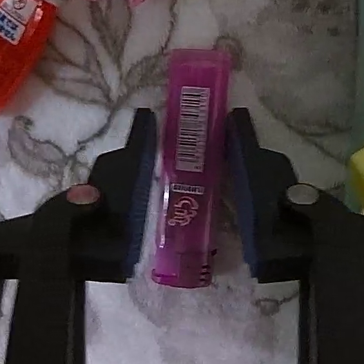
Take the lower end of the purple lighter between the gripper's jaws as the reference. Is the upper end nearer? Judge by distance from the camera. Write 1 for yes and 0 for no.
1
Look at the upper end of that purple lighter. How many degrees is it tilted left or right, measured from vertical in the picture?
6 deg right
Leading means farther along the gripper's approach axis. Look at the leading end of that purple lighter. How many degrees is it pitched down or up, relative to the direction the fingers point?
65 deg up
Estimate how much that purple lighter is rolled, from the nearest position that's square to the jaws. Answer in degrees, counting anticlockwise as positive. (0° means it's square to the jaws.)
-7
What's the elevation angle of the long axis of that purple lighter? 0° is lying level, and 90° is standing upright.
1 deg
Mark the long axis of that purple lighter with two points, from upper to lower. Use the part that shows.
[205, 49] and [178, 287]
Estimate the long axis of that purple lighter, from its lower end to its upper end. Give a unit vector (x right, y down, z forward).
[0.11, -0.97, -0.24]
